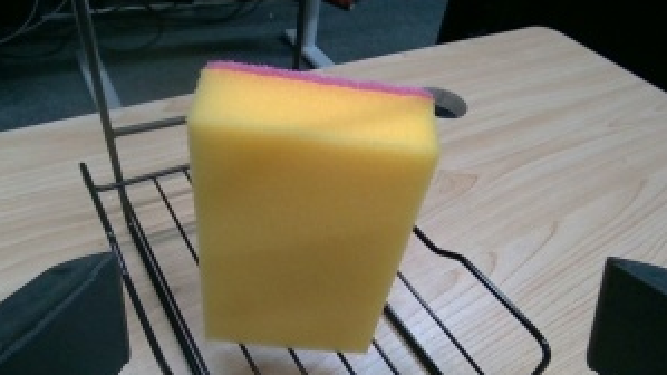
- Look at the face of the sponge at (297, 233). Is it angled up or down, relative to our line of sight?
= Down.
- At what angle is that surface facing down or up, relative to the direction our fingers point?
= 28 degrees down.
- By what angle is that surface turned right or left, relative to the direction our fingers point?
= 2 degrees left.
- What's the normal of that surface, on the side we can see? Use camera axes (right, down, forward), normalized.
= x=0.01, y=0.63, z=-0.77
